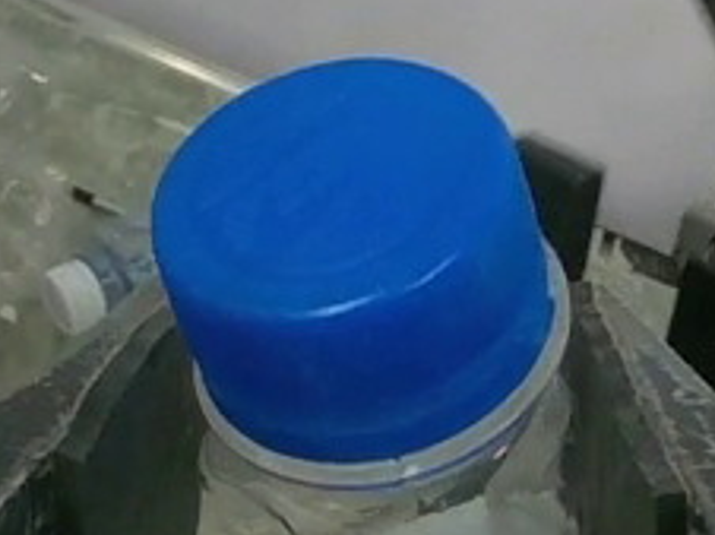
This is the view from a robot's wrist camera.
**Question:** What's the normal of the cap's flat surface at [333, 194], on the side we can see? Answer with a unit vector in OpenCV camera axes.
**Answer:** (-0.23, -0.61, -0.76)

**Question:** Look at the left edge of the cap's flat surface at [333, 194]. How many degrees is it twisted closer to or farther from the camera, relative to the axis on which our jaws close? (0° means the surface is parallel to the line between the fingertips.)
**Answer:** farther from the camera by 11 degrees

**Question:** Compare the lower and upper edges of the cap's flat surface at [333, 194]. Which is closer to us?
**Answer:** the lower edge

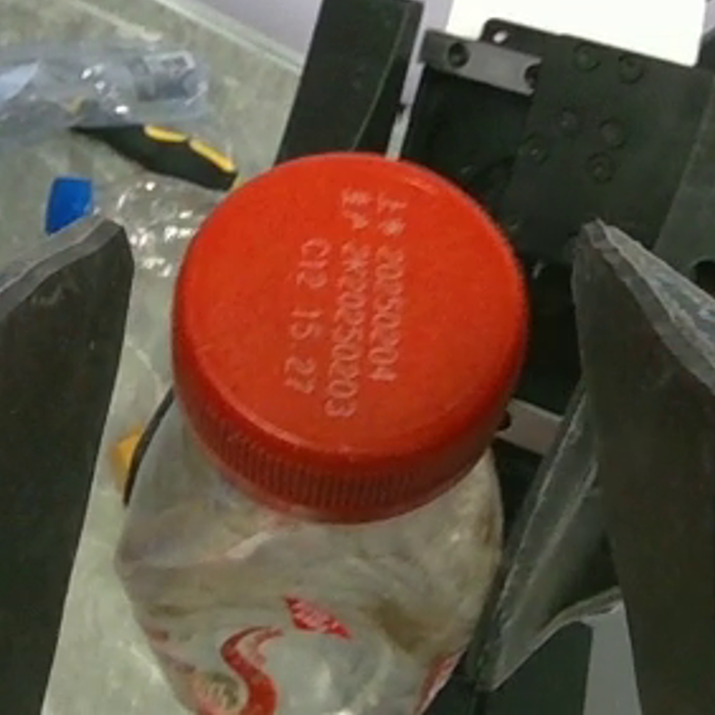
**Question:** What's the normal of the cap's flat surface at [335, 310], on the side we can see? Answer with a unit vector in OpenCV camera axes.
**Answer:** (0.05, -0.35, -0.93)

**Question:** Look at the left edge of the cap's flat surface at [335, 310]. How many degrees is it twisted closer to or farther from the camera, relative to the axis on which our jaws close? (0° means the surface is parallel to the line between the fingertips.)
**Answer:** closer to the camera by 4 degrees

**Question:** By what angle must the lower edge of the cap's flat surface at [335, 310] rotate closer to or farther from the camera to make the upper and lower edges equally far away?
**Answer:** turn it farther from the camera by 23 degrees

